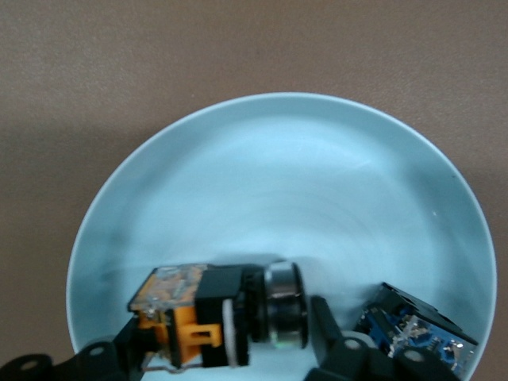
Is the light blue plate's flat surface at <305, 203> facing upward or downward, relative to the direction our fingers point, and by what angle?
Down by 7 deg.
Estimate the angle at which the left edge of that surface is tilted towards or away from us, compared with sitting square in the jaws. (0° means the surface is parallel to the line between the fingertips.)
Towards by 1 deg.
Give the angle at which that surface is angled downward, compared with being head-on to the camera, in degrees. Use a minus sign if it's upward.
14
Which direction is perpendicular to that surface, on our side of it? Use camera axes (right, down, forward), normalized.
[0.02, 0.19, -0.98]
